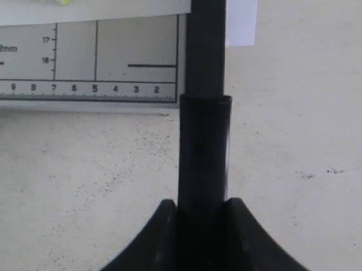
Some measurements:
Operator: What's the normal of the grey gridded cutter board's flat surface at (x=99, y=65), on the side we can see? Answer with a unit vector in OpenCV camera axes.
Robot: (-0.11, -0.02, -0.99)
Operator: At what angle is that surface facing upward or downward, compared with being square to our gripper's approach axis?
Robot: Up by 21°.
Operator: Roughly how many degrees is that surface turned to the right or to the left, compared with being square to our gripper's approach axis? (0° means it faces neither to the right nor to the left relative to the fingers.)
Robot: Left by 4°.
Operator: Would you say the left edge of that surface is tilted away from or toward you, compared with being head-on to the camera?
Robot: Away.
